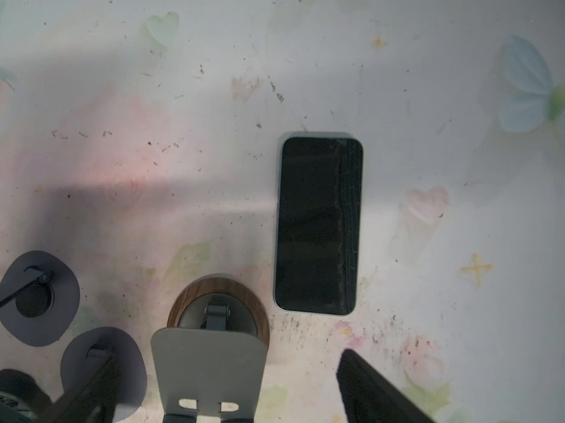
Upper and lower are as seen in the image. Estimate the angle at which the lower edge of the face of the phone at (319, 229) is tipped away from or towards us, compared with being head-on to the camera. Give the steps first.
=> Normal (right, down, forward): (0.15, -0.09, -0.98)
Result: 1° towards.
